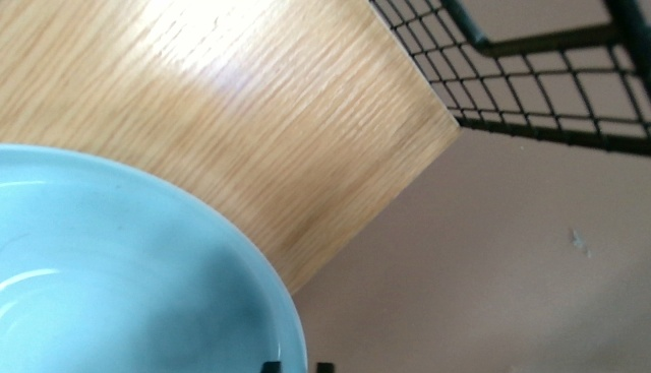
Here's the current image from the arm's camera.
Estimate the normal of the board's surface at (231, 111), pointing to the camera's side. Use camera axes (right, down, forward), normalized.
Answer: (0.16, 0.22, -0.96)
